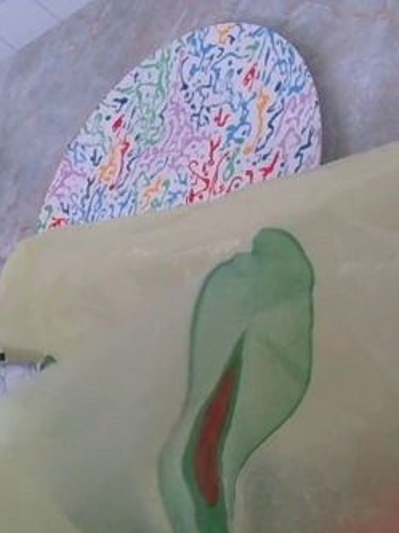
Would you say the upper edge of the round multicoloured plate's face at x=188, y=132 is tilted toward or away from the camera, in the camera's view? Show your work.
Normal (right, down, forward): [-0.67, -0.35, -0.65]
Result: Away
